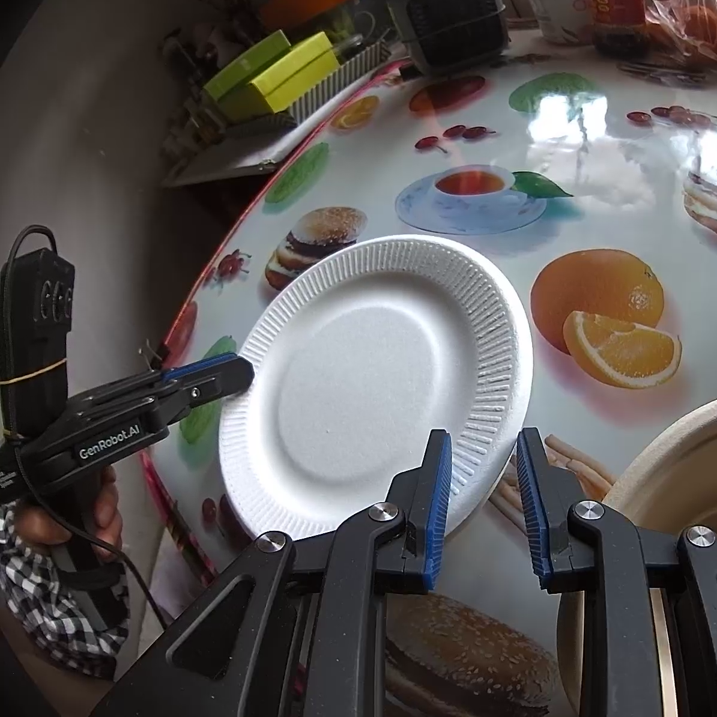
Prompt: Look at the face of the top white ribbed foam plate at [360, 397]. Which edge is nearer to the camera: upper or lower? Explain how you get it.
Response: Normal (right, down, forward): [-0.55, -0.39, -0.74]
Result: The lower edge

